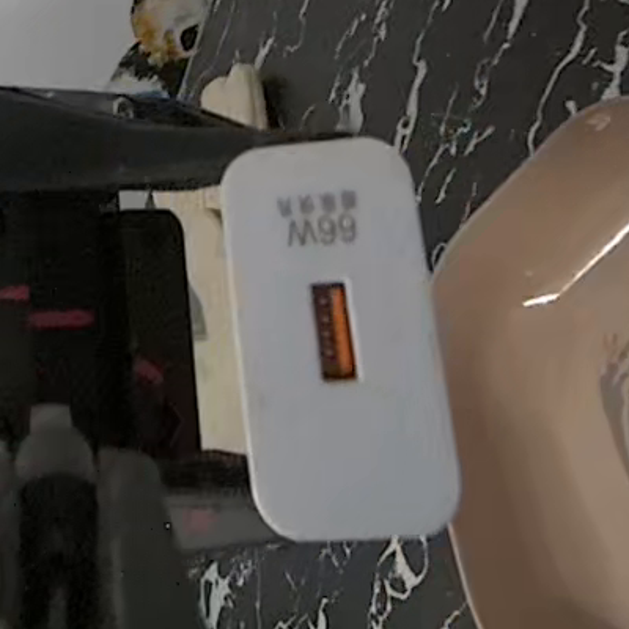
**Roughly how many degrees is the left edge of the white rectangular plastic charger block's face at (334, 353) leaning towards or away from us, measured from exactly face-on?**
towards us by 13°

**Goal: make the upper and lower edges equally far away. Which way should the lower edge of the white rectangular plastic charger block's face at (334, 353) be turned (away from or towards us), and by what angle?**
turn it towards us by 7°

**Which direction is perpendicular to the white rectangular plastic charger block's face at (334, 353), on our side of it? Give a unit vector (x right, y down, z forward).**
x=0.21, y=0.09, z=-0.97

